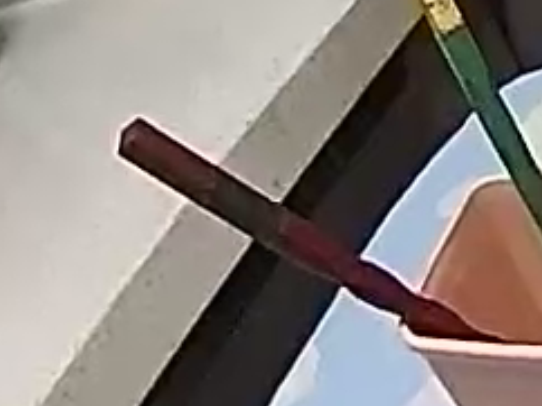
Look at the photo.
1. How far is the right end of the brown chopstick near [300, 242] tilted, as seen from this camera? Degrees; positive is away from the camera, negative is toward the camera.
21
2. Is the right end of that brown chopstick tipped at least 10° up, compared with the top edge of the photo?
no
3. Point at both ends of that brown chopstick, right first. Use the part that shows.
[483, 346] and [122, 133]
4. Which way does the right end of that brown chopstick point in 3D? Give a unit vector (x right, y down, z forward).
(0.82, 0.47, 0.31)
